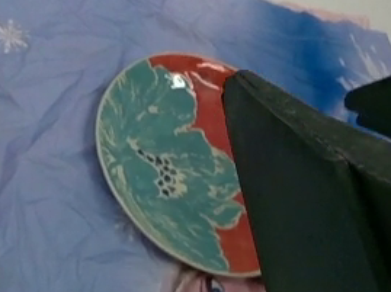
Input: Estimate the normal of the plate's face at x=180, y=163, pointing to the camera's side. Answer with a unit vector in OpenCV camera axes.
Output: (0.47, -0.47, -0.75)
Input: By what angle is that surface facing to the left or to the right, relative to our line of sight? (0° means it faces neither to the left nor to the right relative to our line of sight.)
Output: 30° right
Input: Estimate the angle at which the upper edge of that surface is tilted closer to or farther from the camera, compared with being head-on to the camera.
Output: 30° farther
